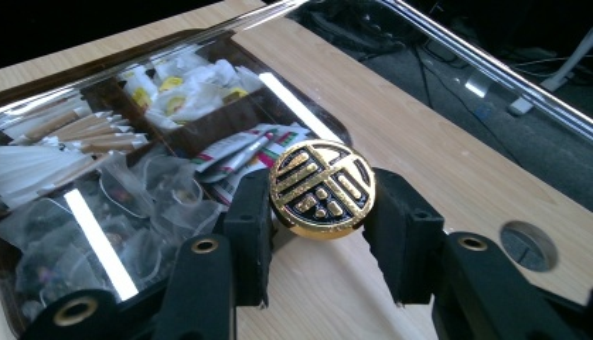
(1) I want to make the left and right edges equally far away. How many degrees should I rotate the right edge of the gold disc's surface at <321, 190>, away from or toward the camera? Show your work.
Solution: Normal (right, down, forward): (-0.12, -0.58, -0.81)
Result: turn it away from the camera by 3 degrees
